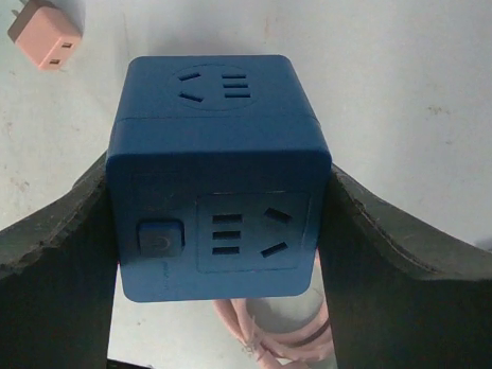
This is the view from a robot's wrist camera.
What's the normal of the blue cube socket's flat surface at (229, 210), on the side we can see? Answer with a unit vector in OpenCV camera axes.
(0.10, 0.61, -0.78)
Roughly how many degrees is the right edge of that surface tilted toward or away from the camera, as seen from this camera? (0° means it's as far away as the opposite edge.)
5 degrees away from the camera
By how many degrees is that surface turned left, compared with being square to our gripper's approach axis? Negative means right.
-4
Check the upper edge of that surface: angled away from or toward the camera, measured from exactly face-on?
toward the camera
